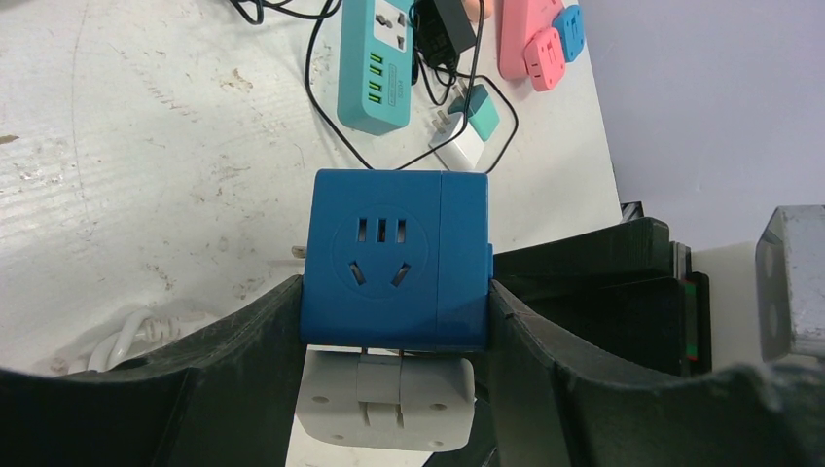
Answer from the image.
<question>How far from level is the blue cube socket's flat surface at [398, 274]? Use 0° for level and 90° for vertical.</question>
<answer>49°</answer>
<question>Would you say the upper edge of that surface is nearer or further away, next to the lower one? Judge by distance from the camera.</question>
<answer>further away</answer>
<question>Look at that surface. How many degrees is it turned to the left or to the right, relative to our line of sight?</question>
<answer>to the left by 4°</answer>
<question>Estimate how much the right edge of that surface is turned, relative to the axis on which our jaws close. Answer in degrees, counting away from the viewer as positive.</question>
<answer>-2</answer>
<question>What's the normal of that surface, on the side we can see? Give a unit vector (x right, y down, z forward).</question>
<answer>x=-0.03, y=-0.33, z=-0.95</answer>
